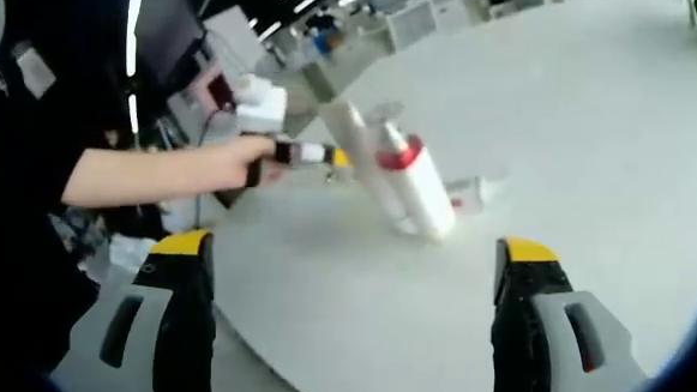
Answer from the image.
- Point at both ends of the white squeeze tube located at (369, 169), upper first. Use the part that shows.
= (330, 101) and (408, 236)
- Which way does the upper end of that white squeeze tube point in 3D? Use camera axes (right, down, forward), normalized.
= [-0.47, -0.71, -0.52]
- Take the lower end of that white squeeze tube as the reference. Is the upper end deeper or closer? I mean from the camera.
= Closer.
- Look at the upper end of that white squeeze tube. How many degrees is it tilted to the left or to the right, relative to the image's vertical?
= Left by 30 deg.
